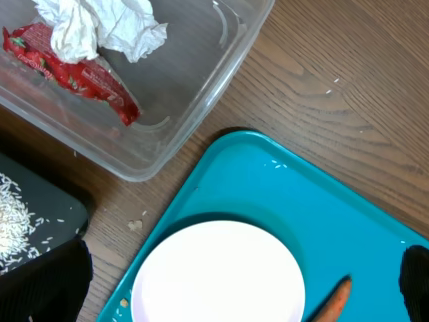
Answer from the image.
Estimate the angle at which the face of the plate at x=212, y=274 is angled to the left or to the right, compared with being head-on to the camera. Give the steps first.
Normal (right, down, forward): x=0.01, y=0.19, z=-0.98
Result: right by 1 degree
